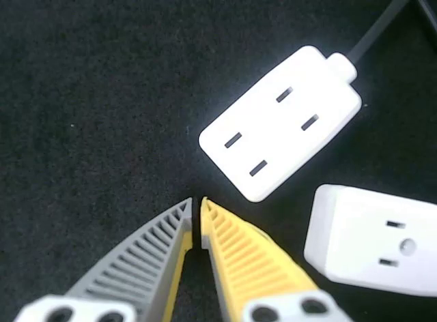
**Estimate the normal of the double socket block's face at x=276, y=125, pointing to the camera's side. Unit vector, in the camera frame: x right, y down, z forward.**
(-0.03, -0.05, -1.00)

